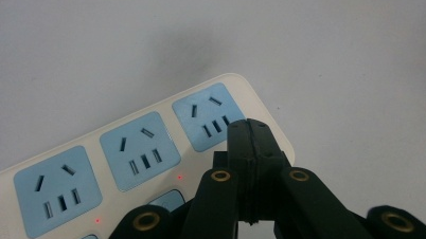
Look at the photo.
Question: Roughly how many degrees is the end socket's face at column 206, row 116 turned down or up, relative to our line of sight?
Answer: up by 25 degrees

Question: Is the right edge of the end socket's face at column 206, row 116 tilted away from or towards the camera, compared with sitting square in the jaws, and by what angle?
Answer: away from the camera by 5 degrees

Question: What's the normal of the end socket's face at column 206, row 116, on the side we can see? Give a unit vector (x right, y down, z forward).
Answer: [0.04, -0.41, -0.91]

